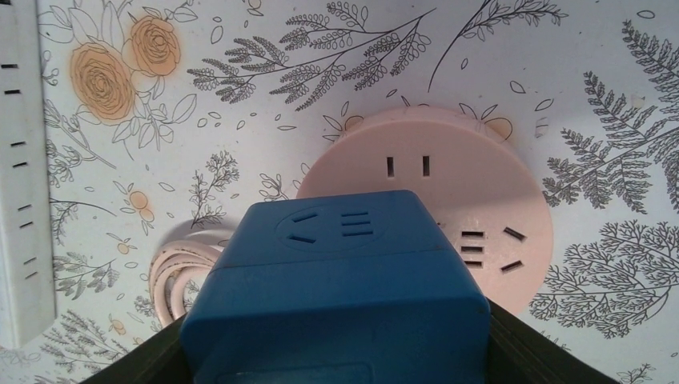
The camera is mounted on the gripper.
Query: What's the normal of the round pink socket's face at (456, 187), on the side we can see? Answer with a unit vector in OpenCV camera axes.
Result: (-0.27, 0.35, -0.90)
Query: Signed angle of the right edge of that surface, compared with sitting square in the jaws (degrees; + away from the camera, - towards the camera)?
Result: -14
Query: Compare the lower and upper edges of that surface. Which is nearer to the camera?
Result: The upper edge
